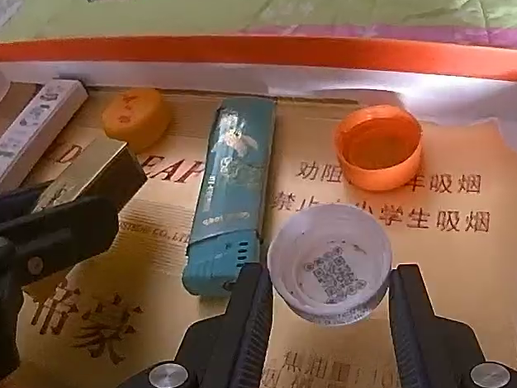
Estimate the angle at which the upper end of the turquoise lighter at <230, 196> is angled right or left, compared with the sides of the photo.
Right by 10°
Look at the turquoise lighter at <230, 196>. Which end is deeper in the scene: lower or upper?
The upper end
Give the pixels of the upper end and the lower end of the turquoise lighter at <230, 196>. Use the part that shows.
<249, 94> and <213, 299>
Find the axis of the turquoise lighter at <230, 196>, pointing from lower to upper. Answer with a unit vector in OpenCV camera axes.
x=0.11, y=-0.78, z=0.62
